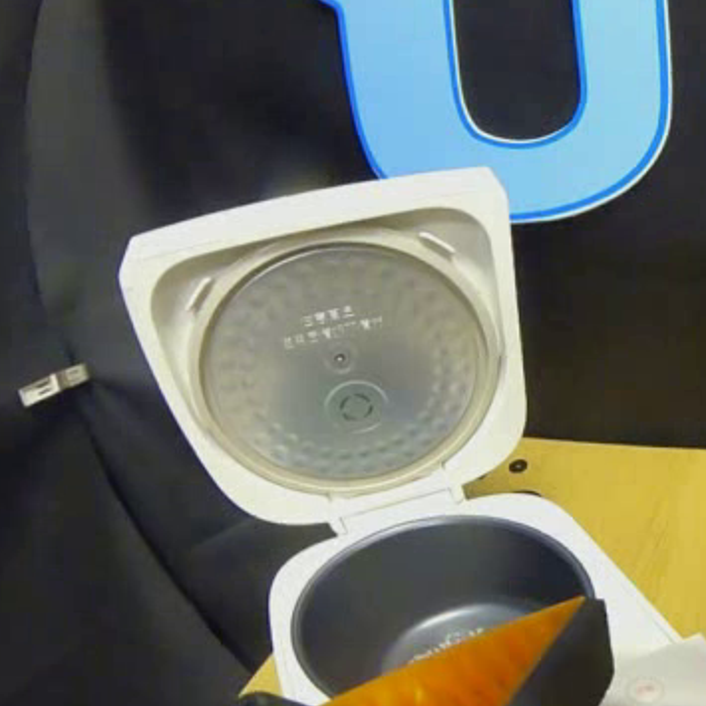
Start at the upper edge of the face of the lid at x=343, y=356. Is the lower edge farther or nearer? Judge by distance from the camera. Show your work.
Normal (right, down, forward): [0.12, 0.47, -0.88]
Result: Farther.
